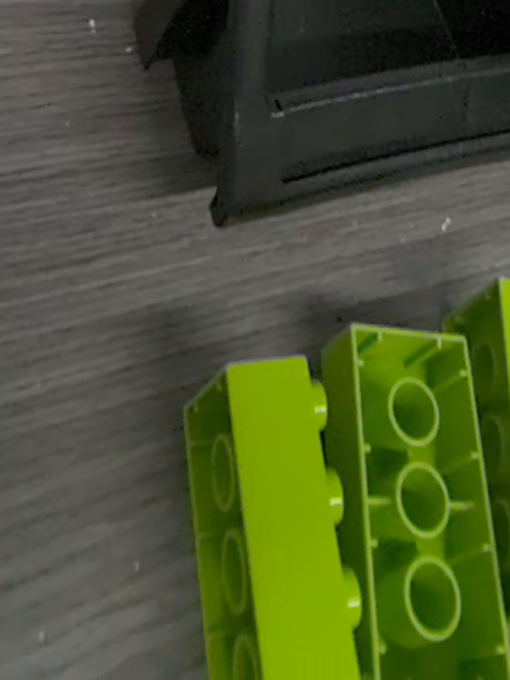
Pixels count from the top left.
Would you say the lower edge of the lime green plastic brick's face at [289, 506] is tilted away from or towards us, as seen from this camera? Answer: towards us
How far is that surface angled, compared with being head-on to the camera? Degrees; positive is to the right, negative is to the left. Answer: 23
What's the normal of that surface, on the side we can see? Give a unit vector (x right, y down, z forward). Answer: (0.35, -0.29, -0.89)
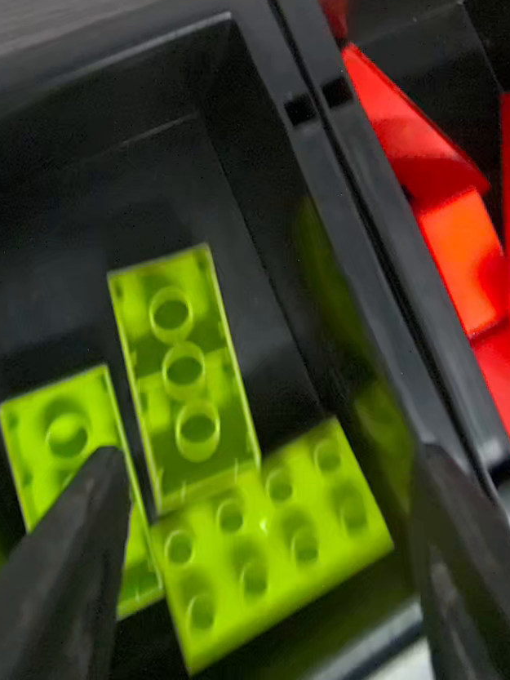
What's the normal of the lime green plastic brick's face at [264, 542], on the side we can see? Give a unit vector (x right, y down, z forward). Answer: (0.15, -0.05, -0.99)
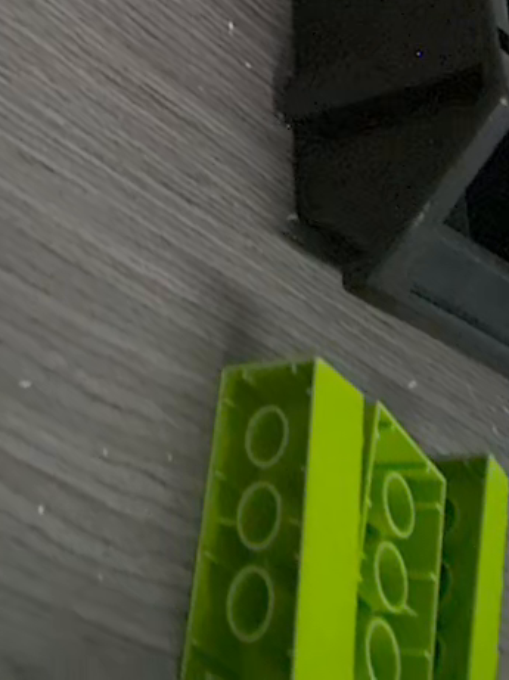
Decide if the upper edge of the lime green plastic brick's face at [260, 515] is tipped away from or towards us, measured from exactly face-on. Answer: away from us
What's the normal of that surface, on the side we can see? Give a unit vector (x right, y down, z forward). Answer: (-0.63, -0.41, -0.66)
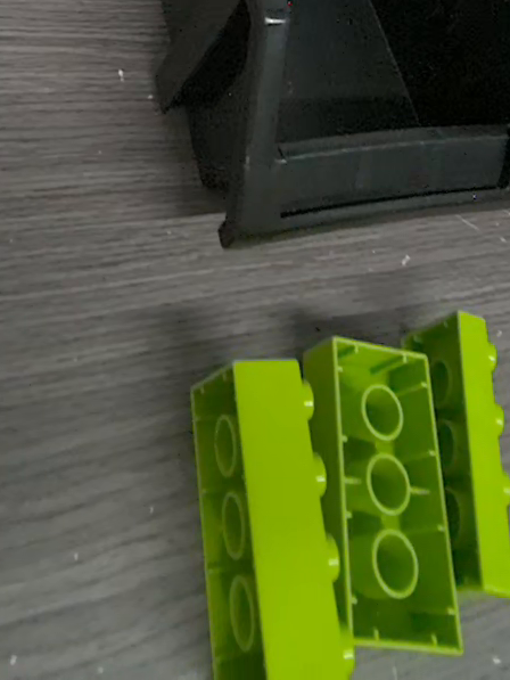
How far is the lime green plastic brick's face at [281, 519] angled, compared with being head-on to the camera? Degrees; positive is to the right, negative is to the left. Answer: 25
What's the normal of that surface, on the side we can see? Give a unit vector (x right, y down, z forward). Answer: (0.40, -0.26, -0.88)
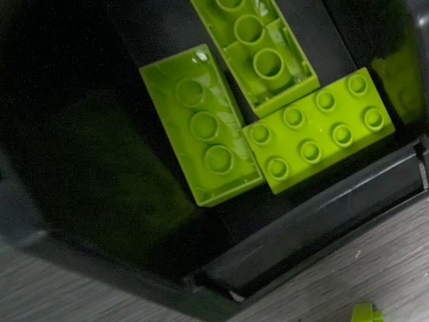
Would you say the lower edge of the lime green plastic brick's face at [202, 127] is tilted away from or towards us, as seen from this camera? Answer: towards us
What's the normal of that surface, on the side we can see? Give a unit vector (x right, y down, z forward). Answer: (-0.41, -0.22, -0.88)
